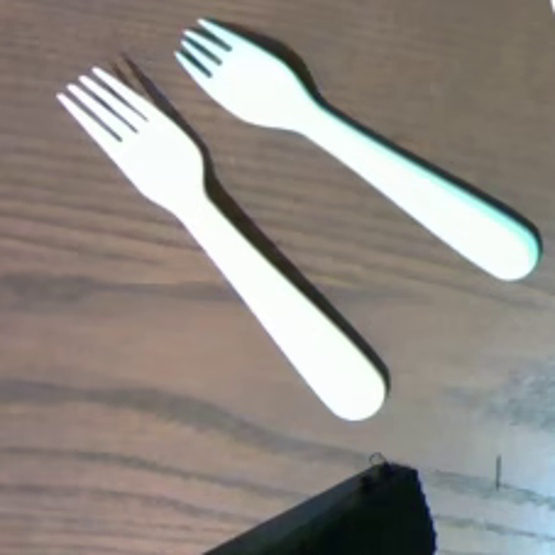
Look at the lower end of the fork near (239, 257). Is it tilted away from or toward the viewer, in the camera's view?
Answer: toward
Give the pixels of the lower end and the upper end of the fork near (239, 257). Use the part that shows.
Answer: (371, 415) and (83, 74)
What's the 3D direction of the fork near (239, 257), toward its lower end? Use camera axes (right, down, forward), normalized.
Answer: [0.57, 0.78, -0.26]
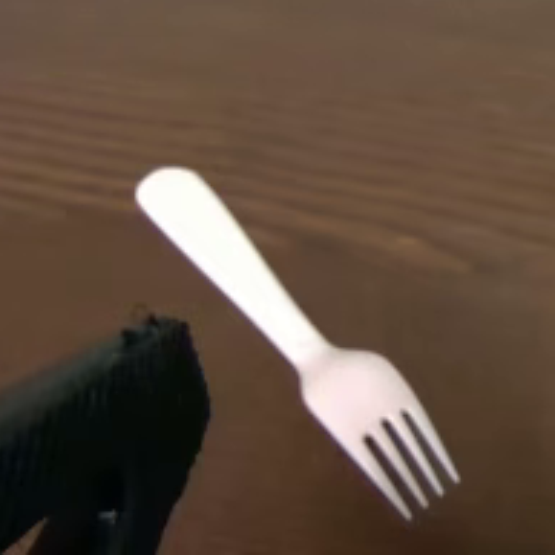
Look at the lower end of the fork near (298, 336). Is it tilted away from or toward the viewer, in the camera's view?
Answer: toward
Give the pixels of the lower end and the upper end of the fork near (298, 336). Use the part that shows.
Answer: (446, 495) and (150, 176)
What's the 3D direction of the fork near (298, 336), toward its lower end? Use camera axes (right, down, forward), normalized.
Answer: [0.52, 0.56, -0.64]
